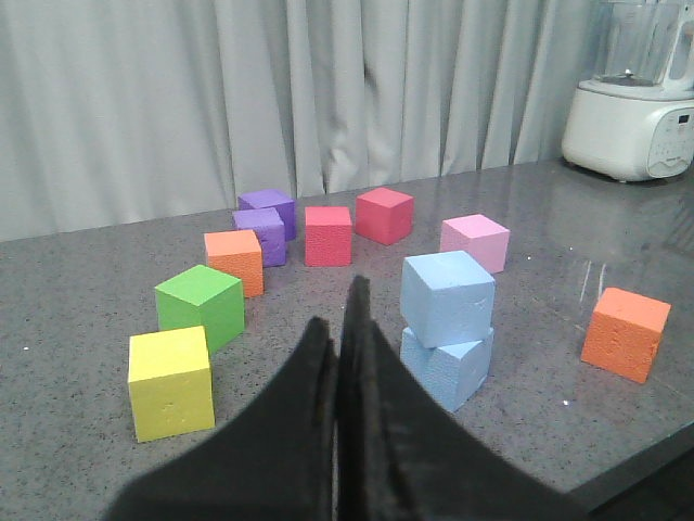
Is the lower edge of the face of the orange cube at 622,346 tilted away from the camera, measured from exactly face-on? Yes
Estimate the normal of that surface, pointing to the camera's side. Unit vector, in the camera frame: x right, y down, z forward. [-0.60, 0.36, -0.71]
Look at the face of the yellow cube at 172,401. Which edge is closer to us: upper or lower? The upper edge
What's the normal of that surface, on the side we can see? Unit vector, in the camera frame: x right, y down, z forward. [0.31, 0.47, -0.83]
